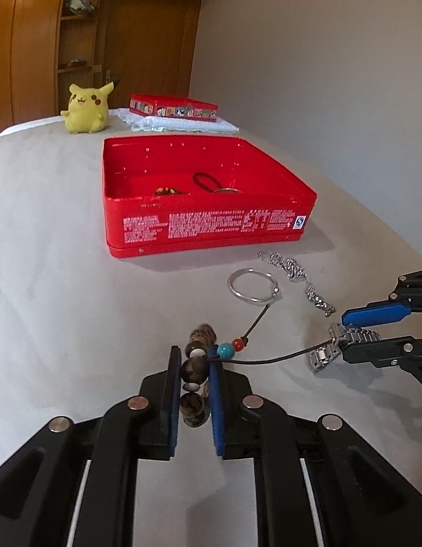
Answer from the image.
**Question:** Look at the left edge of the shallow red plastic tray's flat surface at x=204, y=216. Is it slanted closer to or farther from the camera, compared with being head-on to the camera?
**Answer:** closer

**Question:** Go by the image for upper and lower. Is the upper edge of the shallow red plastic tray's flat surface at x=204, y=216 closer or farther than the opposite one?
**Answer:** closer

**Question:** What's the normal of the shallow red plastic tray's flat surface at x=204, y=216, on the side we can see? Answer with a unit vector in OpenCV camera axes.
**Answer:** x=0.34, y=0.67, z=-0.65

